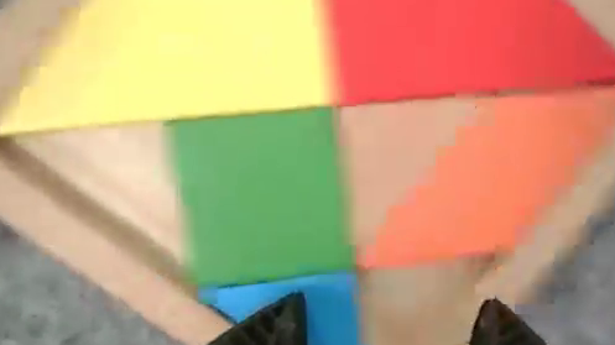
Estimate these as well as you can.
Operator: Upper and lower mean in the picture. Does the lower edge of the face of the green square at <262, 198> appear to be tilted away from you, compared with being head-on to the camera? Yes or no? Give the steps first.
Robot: Normal (right, down, forward): x=0.02, y=0.11, z=-0.99
Result: Yes.
